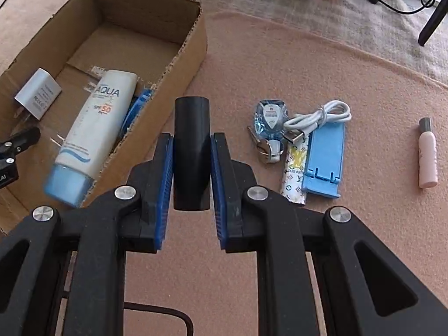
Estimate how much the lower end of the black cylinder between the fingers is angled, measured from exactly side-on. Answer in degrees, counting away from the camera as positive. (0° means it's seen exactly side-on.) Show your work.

Ends: lower (189, 210); upper (194, 96)
Axis, upper to lower (right, down, forward): (-0.02, 1.00, 0.05)
Result: 0

